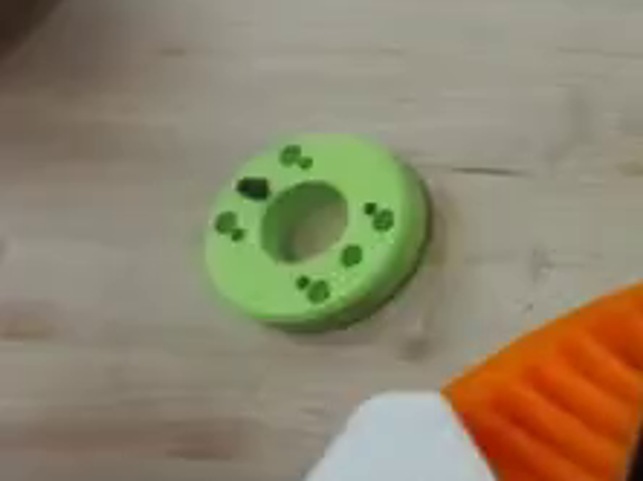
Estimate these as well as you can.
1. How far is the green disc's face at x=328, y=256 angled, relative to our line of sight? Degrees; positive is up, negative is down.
23
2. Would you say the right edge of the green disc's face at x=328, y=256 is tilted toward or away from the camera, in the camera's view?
toward
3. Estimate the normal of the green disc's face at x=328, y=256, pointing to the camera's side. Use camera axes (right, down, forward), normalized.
[-0.48, -0.35, -0.80]
